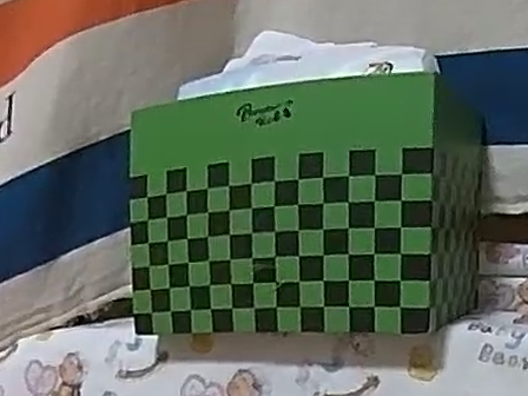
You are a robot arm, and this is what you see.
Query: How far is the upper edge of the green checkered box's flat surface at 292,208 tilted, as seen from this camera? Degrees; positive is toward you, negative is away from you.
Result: -1
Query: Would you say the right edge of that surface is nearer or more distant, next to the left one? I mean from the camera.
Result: nearer
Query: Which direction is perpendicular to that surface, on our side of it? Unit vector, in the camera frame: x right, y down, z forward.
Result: x=-0.45, y=-0.03, z=-0.89
